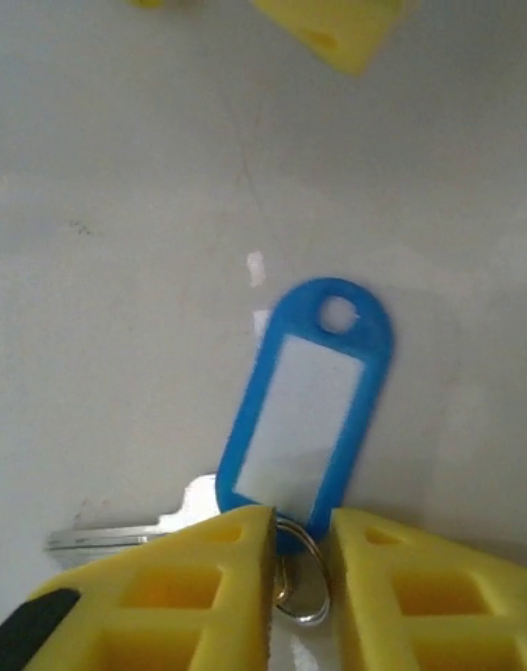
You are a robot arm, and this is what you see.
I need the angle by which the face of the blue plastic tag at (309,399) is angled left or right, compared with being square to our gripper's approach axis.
25° left
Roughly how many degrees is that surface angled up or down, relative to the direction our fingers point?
28° up
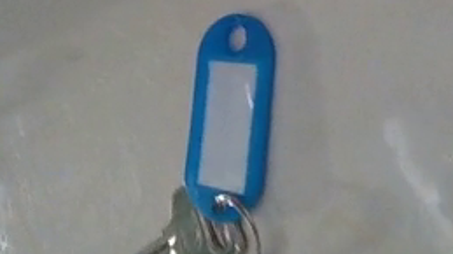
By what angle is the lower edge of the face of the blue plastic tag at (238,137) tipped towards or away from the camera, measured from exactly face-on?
2° away
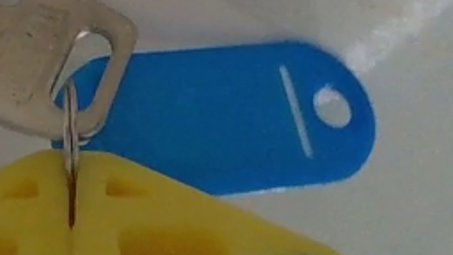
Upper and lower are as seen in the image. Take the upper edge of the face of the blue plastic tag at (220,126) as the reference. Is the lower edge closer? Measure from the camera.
yes
